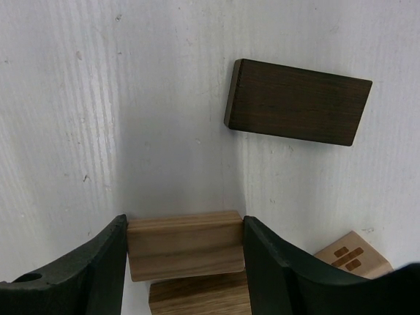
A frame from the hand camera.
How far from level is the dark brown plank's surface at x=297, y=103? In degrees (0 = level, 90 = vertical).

2°

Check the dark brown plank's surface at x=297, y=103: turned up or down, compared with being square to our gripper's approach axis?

up

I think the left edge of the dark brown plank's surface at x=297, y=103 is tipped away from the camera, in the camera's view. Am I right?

nope

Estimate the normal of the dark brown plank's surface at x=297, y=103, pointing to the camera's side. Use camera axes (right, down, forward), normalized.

x=0.12, y=0.31, z=-0.94

